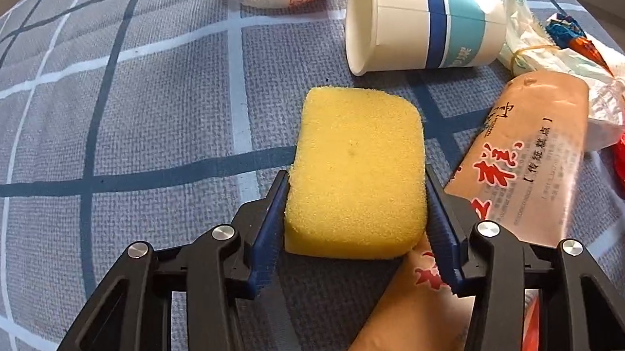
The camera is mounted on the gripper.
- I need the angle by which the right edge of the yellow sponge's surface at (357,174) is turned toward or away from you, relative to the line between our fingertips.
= away by 2 degrees
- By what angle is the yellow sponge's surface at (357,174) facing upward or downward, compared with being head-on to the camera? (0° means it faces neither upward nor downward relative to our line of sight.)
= up by 22 degrees
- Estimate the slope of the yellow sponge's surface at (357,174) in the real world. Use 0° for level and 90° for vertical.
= 1 degree
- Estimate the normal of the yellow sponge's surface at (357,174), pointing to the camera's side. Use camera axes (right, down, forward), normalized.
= x=-0.06, y=-0.36, z=-0.93
